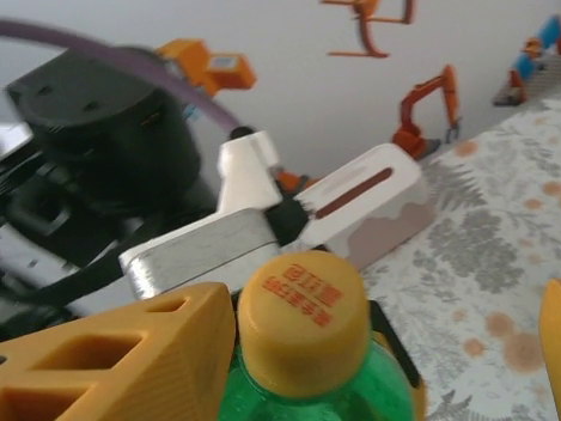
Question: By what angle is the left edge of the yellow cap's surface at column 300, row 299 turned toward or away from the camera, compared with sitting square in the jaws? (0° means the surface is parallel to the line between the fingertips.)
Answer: 6 deg toward

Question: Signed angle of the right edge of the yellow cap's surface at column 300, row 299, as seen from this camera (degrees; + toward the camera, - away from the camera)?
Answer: 3

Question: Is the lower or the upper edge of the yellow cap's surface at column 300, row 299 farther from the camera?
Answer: upper

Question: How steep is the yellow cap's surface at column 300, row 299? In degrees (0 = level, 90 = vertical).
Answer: 27 deg

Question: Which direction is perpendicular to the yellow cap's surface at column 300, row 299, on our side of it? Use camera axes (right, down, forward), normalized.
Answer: (-0.07, -0.59, -0.80)

